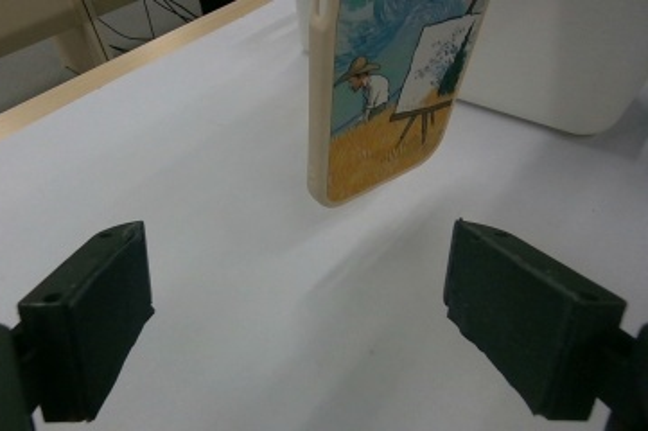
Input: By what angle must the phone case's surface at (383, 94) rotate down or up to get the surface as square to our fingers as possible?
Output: turn it up by 22 deg
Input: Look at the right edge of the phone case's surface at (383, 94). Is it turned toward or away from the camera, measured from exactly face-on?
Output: away from the camera
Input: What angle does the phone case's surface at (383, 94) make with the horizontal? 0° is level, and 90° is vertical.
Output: 85 deg
